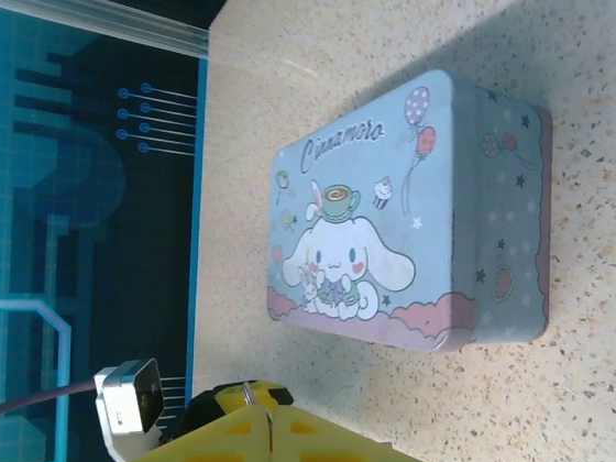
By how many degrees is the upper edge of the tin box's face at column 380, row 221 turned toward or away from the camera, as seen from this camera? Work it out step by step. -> Normal (right, down, forward): (-0.85, -0.07, -0.52)
Result: 8 deg away from the camera.
